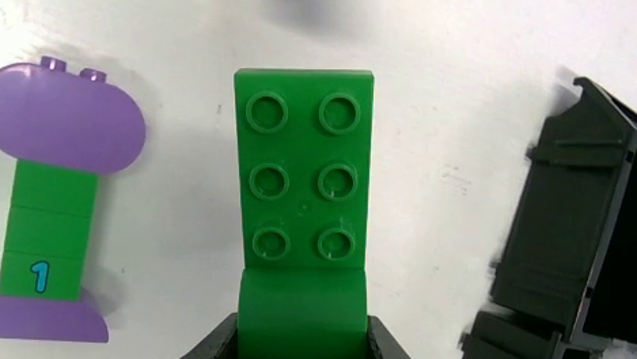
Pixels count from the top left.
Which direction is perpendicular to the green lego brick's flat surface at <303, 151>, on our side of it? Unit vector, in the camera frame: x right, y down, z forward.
(0.04, 0.28, -0.96)
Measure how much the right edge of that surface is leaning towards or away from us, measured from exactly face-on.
1 degree away
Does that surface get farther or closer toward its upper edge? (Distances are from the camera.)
closer
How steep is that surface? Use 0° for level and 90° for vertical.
27 degrees
